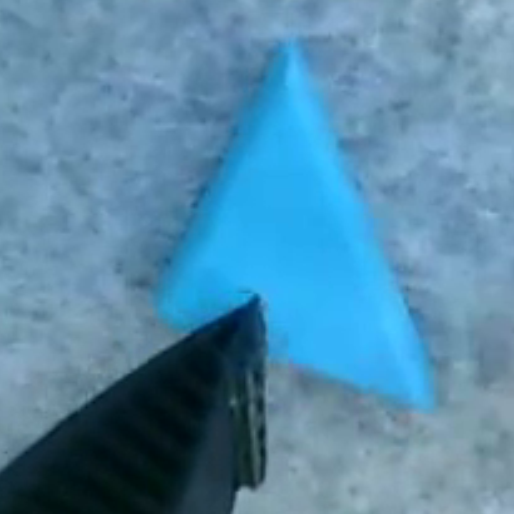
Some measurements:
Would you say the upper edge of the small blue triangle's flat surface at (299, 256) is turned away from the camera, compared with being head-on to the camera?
No
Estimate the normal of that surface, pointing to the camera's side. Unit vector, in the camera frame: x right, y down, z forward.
x=-0.02, y=0.58, z=-0.81
